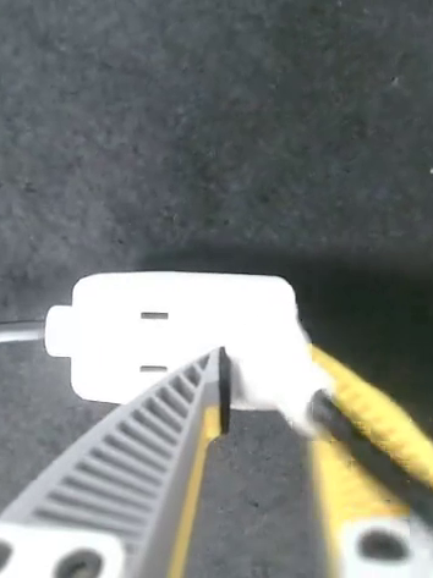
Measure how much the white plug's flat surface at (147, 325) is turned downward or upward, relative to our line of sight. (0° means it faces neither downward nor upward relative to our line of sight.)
Down by 8°
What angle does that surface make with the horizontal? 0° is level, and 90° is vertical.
5°
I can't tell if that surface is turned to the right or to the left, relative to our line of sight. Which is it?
Left
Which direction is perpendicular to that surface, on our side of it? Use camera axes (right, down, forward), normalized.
(-0.17, 0.07, -0.98)
